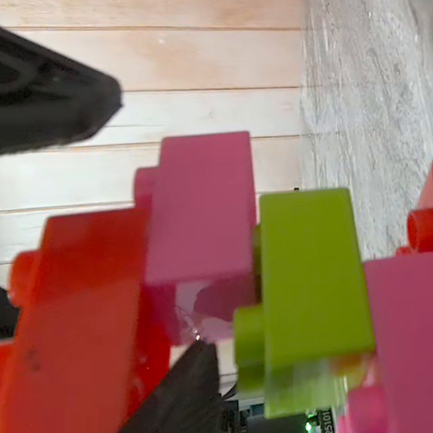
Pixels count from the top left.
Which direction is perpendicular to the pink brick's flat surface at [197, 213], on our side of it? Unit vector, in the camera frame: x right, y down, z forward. (-0.13, -0.59, -0.80)
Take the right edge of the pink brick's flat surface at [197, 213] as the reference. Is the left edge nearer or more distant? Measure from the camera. More distant.
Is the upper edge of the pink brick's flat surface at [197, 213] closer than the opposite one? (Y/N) N
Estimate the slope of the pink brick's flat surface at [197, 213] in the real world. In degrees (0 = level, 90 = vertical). 88°.
